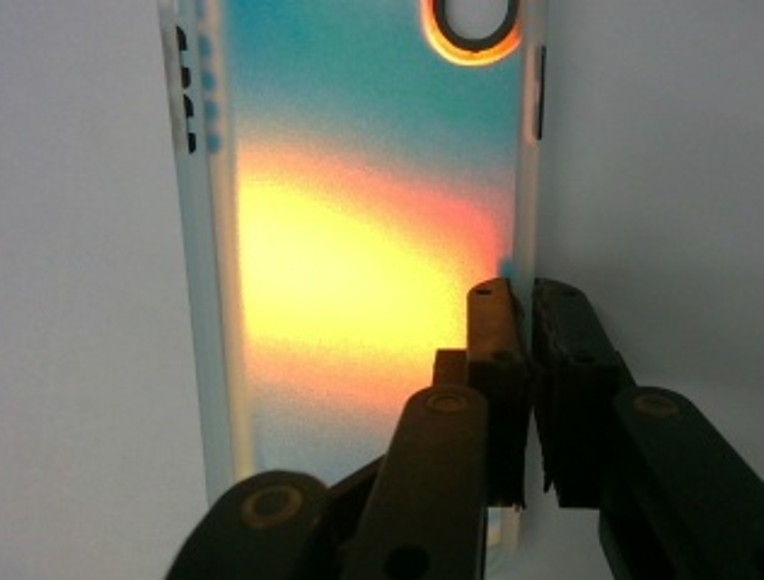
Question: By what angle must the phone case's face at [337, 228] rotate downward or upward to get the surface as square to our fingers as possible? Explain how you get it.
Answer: Normal (right, down, forward): x=-0.30, y=0.24, z=-0.92
Fingers: x=0.17, y=-0.31, z=0.94
Result: Turn it downward by 4°

